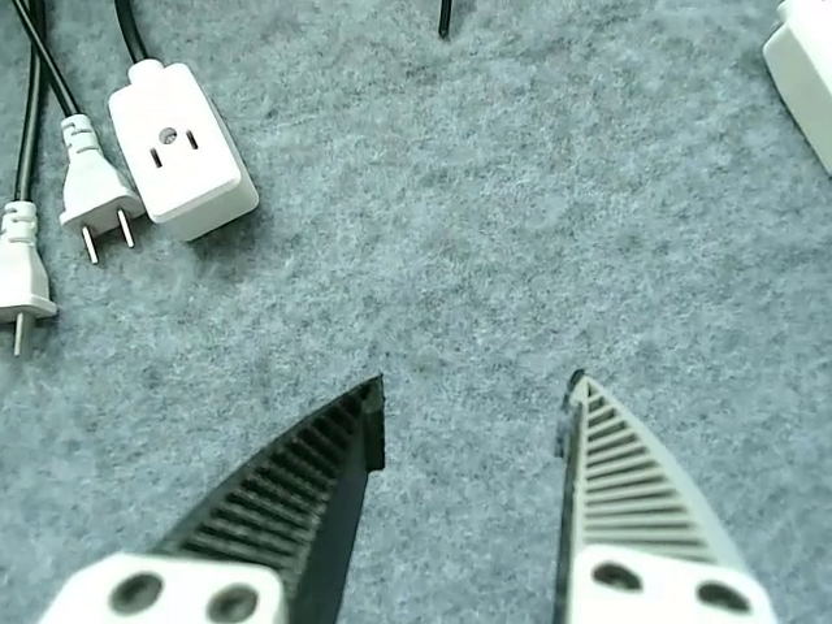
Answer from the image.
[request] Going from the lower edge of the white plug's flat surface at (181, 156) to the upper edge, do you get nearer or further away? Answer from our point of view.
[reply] Further away.
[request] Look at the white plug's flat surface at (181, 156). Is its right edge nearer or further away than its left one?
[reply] Nearer.
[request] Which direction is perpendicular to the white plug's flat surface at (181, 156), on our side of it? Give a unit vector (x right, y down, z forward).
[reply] (-0.08, -0.24, -0.97)
